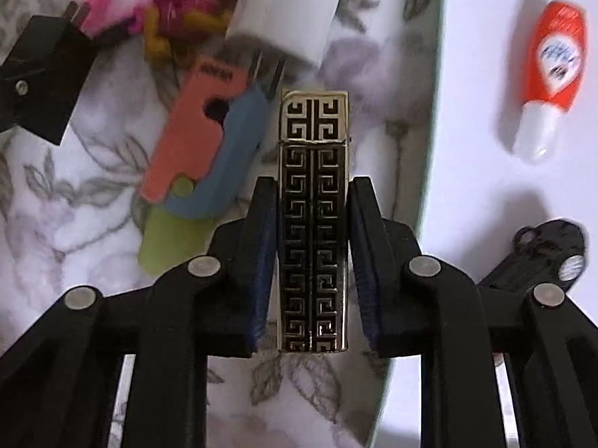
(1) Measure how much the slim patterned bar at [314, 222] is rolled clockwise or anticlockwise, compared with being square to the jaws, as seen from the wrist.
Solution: Clockwise by 2°.
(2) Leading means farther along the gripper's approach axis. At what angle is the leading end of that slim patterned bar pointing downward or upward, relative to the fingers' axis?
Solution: Upward by 63°.
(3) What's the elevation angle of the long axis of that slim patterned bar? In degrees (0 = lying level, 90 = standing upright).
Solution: 7°.
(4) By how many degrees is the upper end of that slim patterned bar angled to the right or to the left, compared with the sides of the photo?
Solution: To the right by 2°.
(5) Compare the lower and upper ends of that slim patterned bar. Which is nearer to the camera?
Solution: The upper end.
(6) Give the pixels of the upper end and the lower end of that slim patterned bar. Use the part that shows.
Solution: [319, 91] and [309, 352]
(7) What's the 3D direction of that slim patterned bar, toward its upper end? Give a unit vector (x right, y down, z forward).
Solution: [0.03, -0.99, -0.14]
